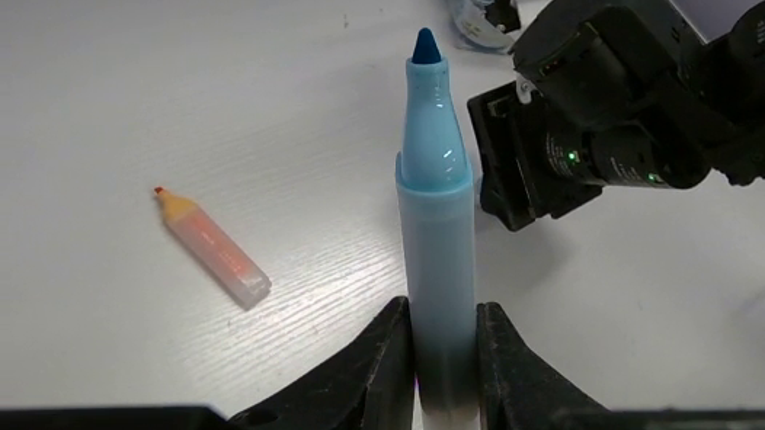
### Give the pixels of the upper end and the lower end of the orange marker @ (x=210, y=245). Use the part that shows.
(x=157, y=187) and (x=261, y=300)

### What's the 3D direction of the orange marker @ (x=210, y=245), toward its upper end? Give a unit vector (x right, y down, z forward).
[-0.68, -0.71, 0.20]

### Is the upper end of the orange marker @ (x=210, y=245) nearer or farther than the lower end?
farther

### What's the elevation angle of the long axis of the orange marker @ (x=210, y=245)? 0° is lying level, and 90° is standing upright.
1 degree

